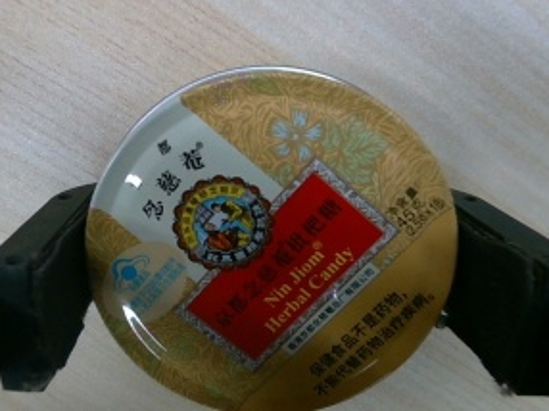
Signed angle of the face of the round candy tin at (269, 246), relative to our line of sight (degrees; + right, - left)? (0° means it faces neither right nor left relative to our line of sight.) 6
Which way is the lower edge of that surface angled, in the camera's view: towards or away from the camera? away
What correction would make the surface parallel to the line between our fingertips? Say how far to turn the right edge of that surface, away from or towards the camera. turn it away from the camera by 1°
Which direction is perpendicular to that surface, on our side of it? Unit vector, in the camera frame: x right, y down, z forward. [0.11, 0.29, -0.95]
